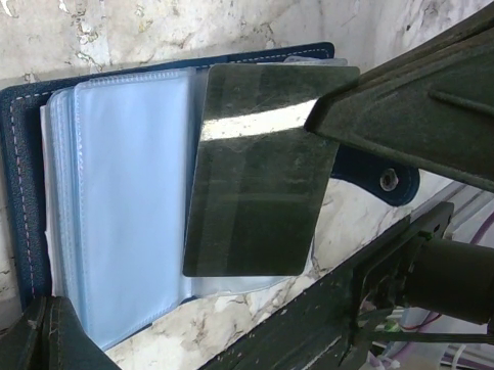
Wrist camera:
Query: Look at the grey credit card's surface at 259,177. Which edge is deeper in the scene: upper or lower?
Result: the lower edge
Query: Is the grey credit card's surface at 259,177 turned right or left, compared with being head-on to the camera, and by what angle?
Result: 22° right
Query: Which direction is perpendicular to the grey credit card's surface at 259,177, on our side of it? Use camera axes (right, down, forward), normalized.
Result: x=0.34, y=0.24, z=-0.91
